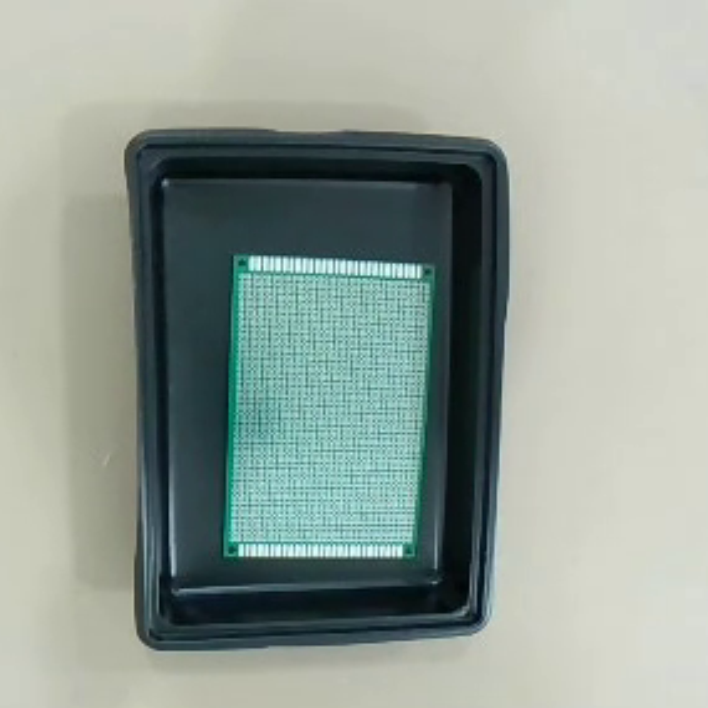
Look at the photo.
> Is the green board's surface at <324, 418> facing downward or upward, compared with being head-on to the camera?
down
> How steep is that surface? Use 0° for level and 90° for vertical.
0°
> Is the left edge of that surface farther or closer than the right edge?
closer
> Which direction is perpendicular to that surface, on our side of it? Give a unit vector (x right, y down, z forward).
[0.21, 0.08, -0.97]
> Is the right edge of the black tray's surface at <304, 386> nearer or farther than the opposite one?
farther
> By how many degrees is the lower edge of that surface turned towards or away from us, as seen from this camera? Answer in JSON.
{"direction": "away", "degrees": 7}
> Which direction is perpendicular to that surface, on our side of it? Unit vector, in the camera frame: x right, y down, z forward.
[0.22, 0.09, -0.97]
